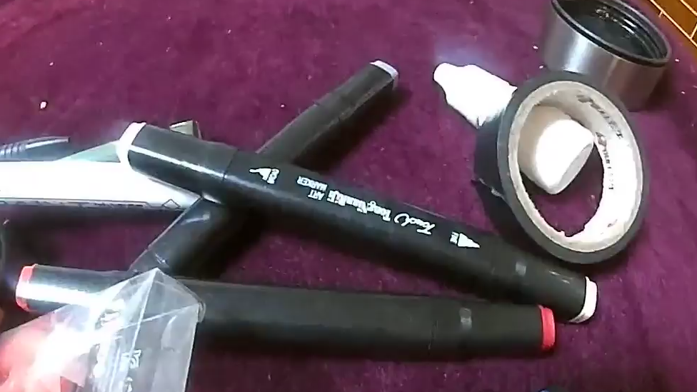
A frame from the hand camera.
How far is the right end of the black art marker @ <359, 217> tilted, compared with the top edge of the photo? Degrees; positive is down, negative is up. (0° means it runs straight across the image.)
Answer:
19
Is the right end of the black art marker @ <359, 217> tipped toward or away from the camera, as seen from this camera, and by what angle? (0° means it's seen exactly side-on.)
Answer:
0 degrees
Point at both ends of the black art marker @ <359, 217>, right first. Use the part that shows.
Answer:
<596, 305> and <119, 140>
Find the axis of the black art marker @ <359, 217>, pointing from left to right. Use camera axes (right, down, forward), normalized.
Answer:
(0.95, 0.32, -0.04)
